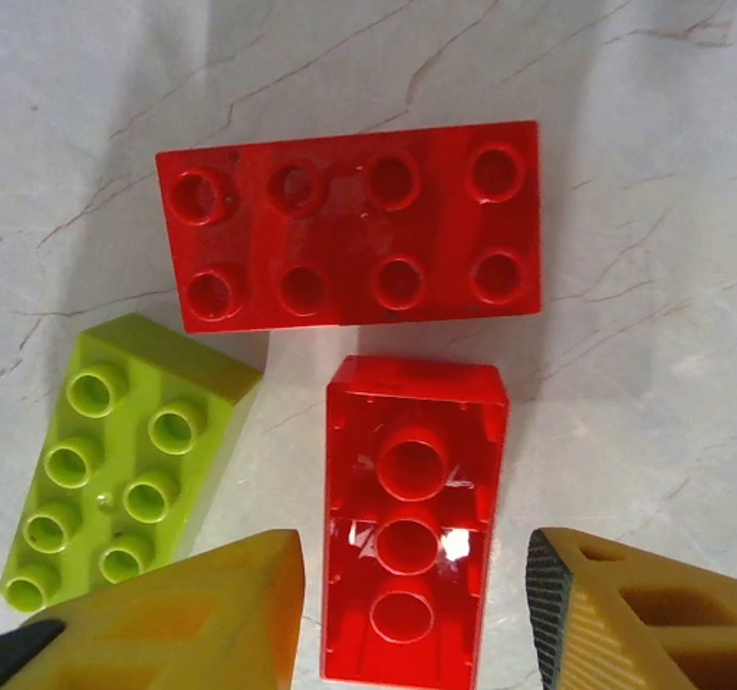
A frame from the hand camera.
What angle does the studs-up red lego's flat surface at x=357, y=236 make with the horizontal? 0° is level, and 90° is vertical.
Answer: 1 degree
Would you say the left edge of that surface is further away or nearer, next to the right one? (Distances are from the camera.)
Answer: Further away
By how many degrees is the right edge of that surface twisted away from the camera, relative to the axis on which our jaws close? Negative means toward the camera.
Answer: -4
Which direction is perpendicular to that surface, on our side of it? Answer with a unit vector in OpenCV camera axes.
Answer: [-0.14, 0.25, -0.96]
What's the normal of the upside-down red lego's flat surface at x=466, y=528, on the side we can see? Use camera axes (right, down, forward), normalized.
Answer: [-0.12, 0.27, -0.96]
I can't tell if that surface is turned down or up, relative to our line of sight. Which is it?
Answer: Down
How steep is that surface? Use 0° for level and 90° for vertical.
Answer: 1 degree
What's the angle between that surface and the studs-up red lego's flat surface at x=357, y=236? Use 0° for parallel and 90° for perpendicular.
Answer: 1 degree
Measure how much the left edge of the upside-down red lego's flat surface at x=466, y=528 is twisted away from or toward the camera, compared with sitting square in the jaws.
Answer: 3 degrees away
